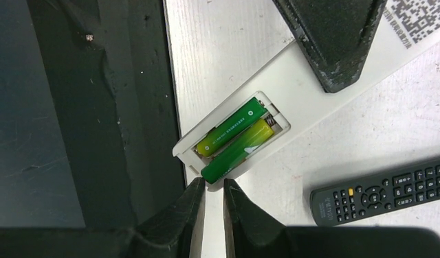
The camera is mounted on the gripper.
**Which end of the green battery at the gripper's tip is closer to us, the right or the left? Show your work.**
Ends: right (x=261, y=104); left (x=198, y=153)
Axis, left to right (right, down, forward): (0.71, -0.57, -0.42)
Result: Right.

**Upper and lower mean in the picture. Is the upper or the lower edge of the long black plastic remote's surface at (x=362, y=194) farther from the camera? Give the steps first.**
Normal (right, down, forward): (0.01, 0.20, -0.98)
Result: Lower.

